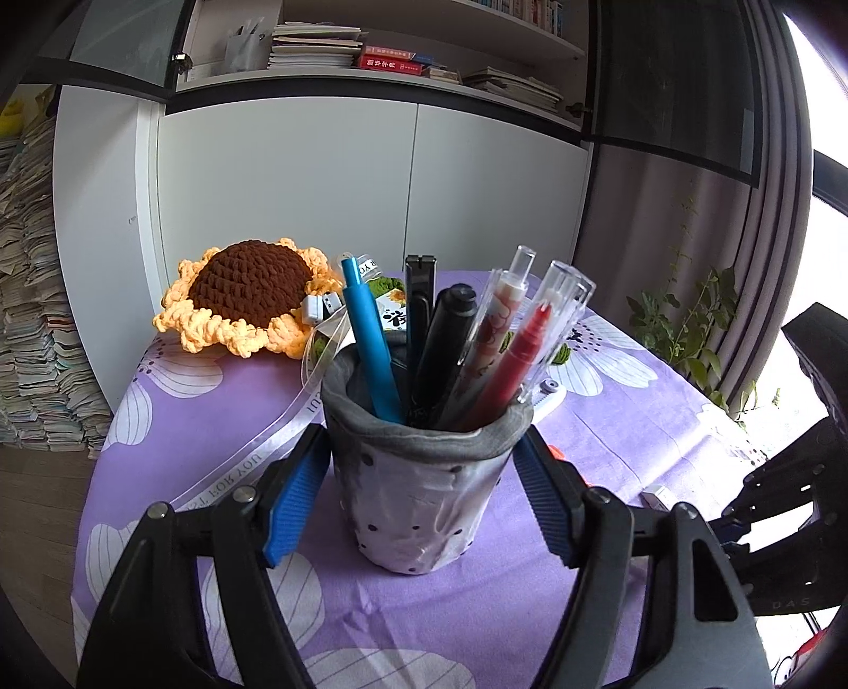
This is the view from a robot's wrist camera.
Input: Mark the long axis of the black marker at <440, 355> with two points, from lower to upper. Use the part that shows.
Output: <415, 427> and <465, 284>
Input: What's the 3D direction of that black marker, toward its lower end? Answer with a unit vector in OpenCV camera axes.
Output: [-0.24, 0.80, 0.55]
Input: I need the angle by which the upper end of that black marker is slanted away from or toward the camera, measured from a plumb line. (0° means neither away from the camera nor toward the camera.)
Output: 2° toward.
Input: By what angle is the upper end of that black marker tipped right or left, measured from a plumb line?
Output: 9° right.
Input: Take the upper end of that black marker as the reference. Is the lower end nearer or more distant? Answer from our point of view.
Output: More distant.
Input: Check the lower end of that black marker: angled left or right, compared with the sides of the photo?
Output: Left.
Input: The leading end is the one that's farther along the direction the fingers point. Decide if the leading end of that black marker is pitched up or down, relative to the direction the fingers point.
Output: Down.
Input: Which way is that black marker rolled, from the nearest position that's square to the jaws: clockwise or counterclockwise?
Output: Clockwise.
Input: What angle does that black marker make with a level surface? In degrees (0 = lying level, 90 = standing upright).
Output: 81°.
